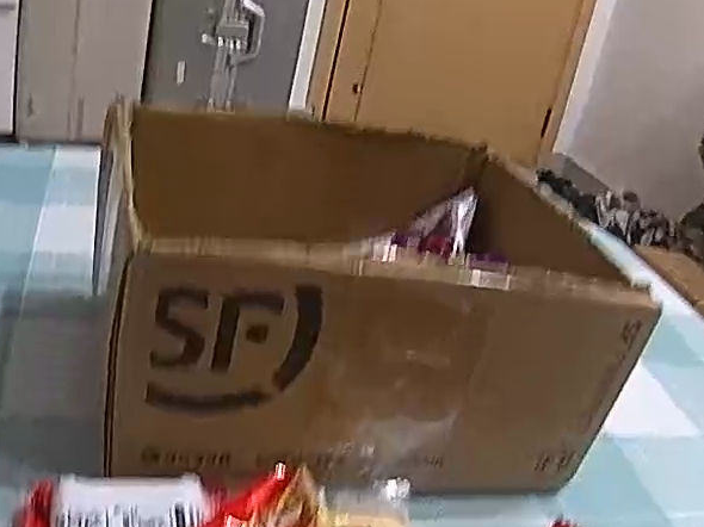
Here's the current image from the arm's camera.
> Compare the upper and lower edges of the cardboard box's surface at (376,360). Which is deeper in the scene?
lower
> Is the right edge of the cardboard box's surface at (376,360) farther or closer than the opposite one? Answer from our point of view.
farther
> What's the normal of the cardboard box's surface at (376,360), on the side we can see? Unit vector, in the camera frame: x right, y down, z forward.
[0.26, 0.46, -0.85]
